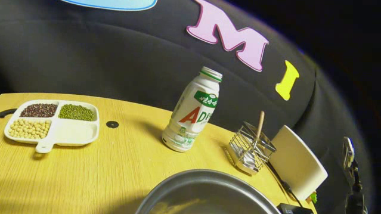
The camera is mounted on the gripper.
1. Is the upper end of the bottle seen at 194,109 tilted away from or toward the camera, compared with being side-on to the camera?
Toward
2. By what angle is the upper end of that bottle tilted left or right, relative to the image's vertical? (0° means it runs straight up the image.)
Right by 28 degrees
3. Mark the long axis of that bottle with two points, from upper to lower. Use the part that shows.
213,70 and 171,148
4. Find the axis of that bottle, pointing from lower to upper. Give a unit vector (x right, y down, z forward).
(0.44, -0.88, -0.16)
